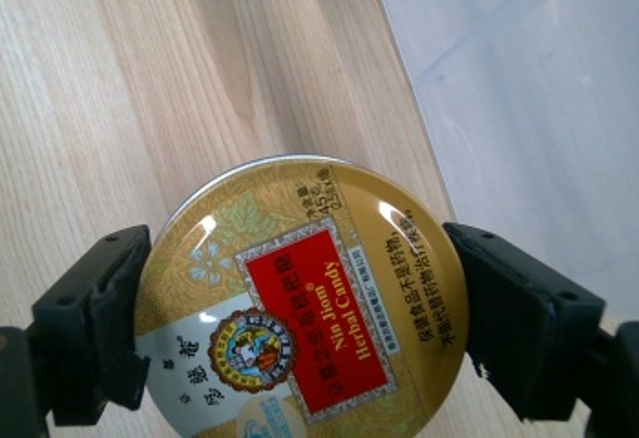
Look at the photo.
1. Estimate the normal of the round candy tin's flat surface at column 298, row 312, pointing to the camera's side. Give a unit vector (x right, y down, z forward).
[0.16, 0.11, -0.98]
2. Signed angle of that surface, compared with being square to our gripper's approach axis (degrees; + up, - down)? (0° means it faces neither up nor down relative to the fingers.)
11
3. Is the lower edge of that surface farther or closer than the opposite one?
Farther.
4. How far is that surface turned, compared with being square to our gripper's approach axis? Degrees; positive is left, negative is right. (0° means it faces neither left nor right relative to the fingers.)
-1
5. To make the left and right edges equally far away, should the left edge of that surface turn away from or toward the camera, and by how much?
Turn it 6 degrees away from the camera.
